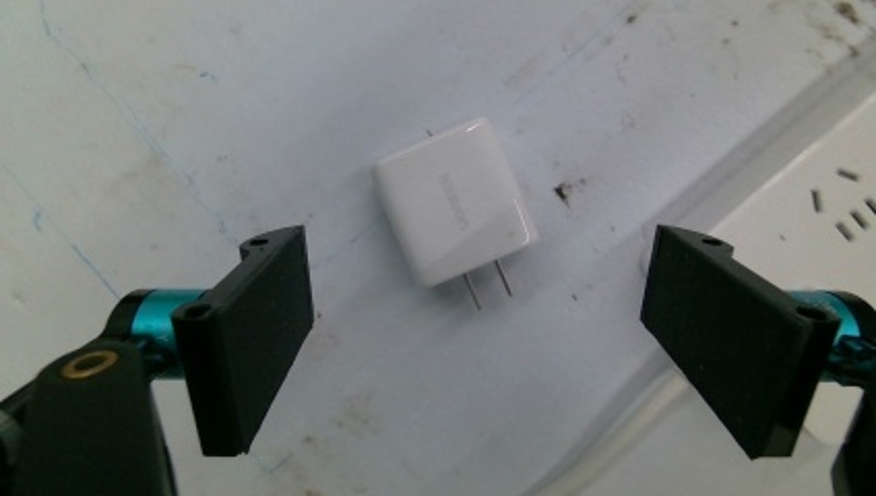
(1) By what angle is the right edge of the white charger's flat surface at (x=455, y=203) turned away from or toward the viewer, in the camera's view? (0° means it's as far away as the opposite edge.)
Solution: toward by 2°
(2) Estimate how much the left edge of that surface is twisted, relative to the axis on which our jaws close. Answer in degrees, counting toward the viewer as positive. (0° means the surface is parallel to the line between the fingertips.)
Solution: -4
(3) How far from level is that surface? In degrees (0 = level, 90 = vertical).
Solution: 4°
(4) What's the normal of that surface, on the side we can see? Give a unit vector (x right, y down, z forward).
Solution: x=-0.07, y=0.00, z=-1.00
